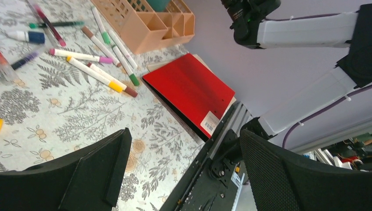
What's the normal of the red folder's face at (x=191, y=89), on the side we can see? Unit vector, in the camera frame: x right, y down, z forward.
[0.52, -0.61, -0.60]
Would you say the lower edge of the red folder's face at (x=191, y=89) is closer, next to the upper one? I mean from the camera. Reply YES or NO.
YES
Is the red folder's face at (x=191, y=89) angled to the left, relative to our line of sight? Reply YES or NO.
NO
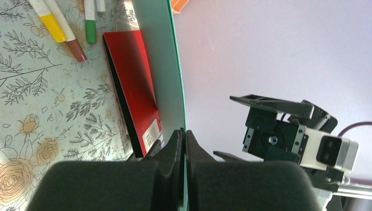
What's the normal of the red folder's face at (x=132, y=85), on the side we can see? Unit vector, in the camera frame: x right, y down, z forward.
[0.96, -0.11, -0.26]
